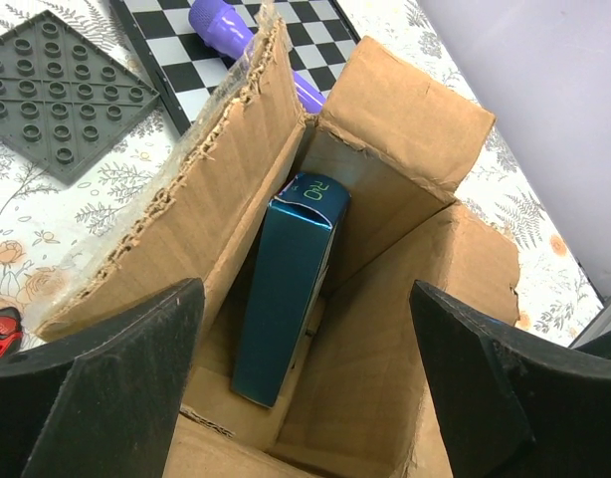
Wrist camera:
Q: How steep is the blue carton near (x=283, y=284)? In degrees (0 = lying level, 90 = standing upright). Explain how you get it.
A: Ends: upper (x=313, y=173); lower (x=252, y=402)
Axis, lower to upper (right, down, forward): [0.23, -0.80, -0.56]
Up: [0.43, -0.31, -0.85]
Result: 55°
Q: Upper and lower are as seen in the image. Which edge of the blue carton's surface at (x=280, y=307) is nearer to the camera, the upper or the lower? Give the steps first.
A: Normal (right, down, forward): [-0.24, 0.53, -0.82]
Result: the upper edge
